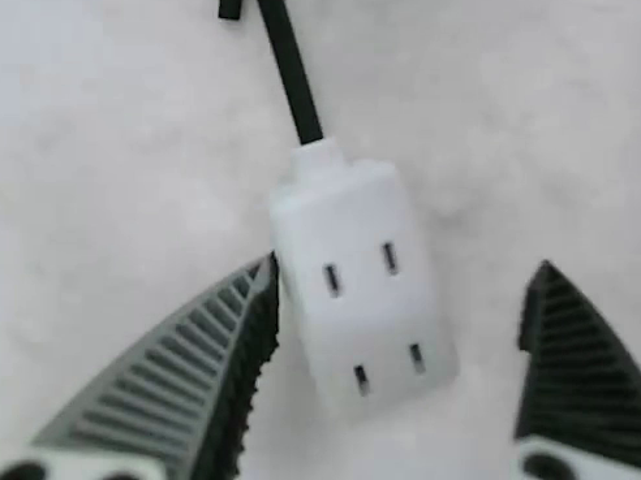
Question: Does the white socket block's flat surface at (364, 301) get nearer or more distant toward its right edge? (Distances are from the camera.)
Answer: more distant

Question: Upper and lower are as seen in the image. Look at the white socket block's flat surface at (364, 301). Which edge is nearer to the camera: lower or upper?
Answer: upper

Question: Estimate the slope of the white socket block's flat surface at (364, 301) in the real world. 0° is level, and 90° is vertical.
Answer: 19°

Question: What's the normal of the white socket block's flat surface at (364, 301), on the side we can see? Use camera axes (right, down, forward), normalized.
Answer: x=0.13, y=0.16, z=-0.98

